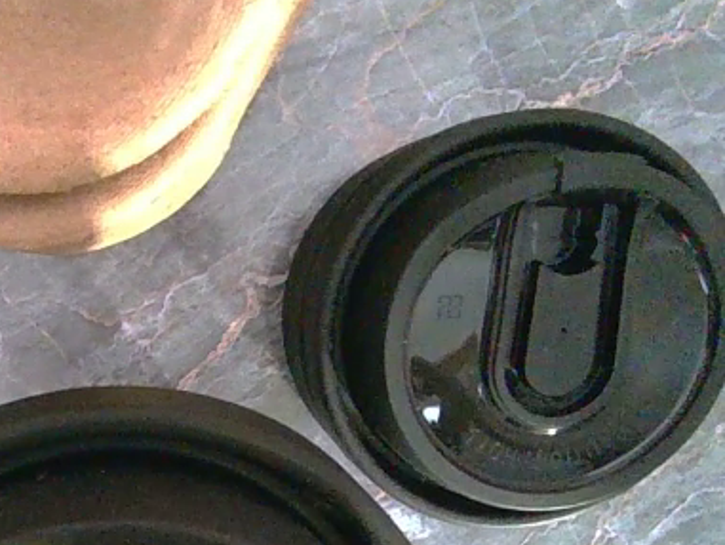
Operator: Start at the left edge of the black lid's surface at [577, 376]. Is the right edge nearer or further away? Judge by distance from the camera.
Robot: further away
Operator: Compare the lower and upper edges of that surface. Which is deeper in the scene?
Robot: lower
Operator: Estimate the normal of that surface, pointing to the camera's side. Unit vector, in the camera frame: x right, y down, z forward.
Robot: (0.30, 0.11, -0.95)
